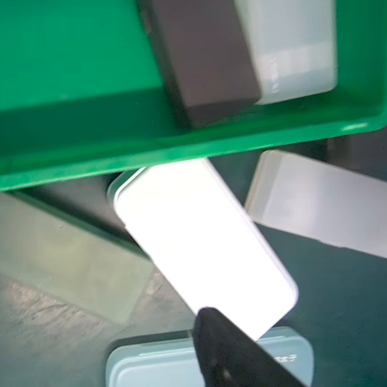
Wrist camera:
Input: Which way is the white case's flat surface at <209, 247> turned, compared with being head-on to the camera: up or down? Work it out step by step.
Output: Normal (right, down, forward): [0.47, 0.29, -0.83]
Result: down
